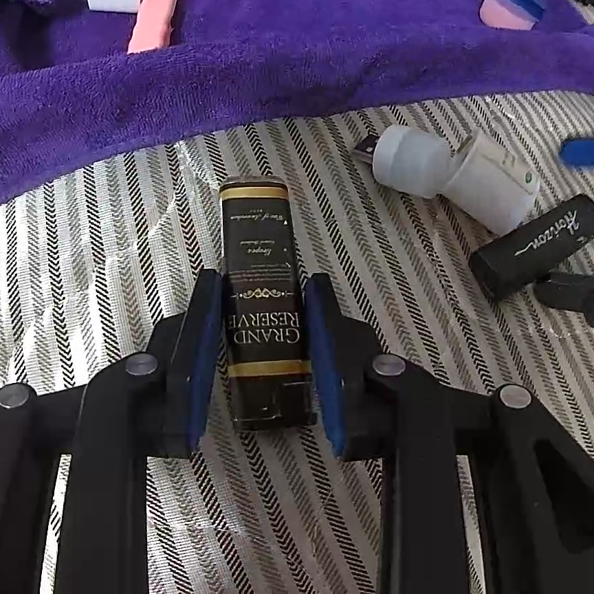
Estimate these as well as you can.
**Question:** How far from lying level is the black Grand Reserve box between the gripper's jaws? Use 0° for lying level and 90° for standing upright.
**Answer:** 1°.

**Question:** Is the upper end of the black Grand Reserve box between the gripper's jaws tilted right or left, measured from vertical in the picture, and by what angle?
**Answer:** Left by 4°.

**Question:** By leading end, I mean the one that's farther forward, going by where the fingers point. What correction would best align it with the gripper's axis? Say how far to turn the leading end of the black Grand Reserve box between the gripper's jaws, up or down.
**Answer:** Turn it down by 45°.

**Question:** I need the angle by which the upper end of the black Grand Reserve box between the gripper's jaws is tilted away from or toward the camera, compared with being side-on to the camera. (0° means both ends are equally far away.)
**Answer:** Away by 13°.

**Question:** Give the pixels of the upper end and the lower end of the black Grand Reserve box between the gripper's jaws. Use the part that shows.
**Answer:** x=253, y=179 and x=272, y=429

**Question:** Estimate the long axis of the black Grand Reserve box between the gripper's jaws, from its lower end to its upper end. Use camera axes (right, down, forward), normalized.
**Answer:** (-0.10, -0.97, 0.22)

